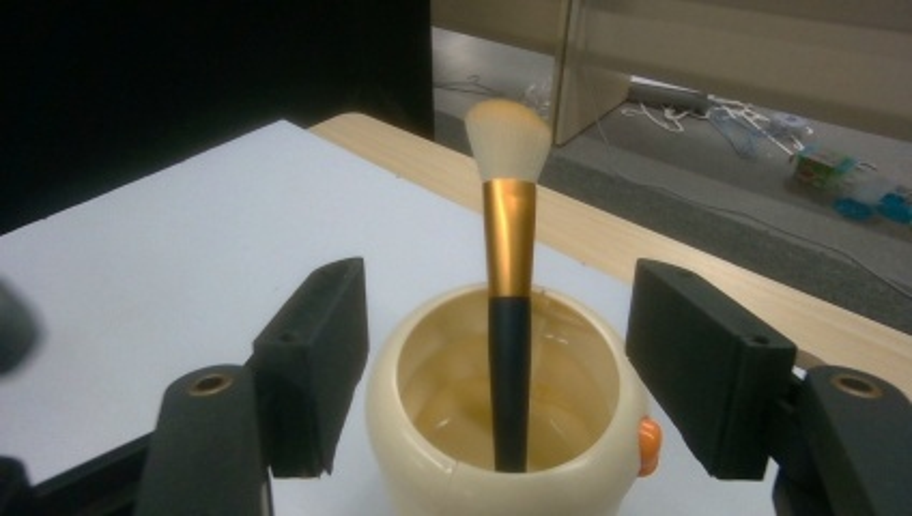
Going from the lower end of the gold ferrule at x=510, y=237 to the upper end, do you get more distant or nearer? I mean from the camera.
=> More distant.
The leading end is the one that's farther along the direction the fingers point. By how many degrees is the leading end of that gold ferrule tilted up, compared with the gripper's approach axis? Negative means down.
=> 66
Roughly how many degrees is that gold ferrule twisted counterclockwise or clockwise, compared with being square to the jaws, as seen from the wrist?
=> Clockwise by 2 degrees.
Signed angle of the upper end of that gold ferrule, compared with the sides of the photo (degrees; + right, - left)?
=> 1
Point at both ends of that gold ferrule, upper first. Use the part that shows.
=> x=511, y=179 and x=509, y=295
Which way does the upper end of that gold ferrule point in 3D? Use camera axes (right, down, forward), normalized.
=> x=0.03, y=-0.99, z=0.10
